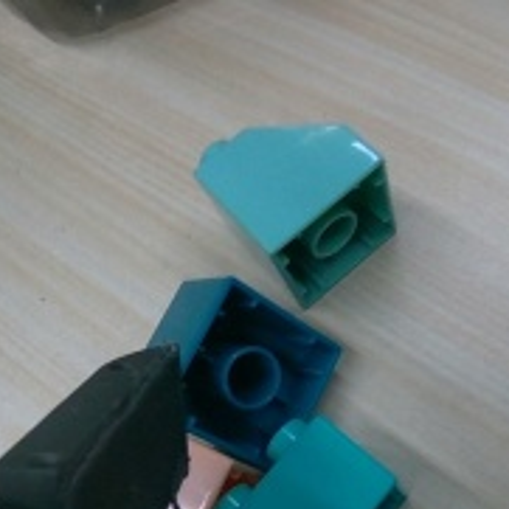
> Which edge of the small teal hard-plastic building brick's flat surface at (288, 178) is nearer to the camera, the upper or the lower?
lower
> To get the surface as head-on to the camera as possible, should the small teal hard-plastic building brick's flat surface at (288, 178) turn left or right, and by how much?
turn it 16 degrees right
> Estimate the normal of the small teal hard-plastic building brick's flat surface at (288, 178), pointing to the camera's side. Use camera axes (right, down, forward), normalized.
[-0.28, -0.43, -0.85]
